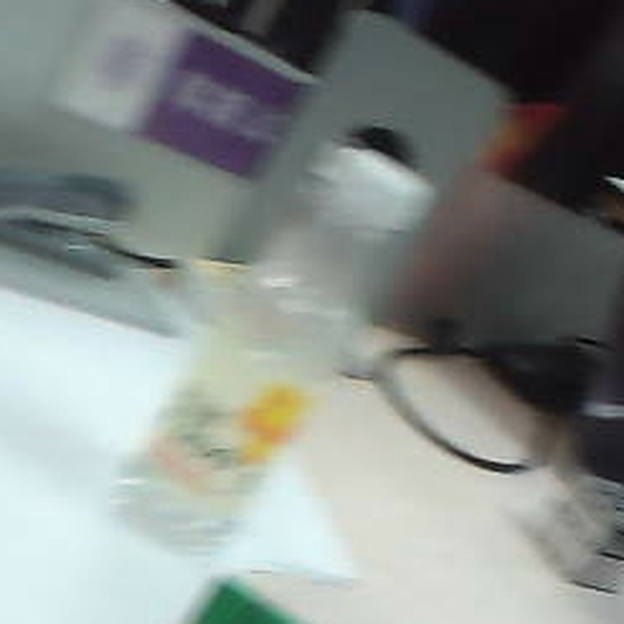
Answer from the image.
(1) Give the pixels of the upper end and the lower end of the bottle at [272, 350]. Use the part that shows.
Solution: [387, 156] and [159, 538]
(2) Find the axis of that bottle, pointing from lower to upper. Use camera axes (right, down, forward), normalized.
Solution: [0.51, -0.84, -0.17]
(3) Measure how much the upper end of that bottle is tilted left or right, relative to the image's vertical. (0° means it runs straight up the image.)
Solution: 31° right
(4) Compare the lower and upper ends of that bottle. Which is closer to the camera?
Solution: upper
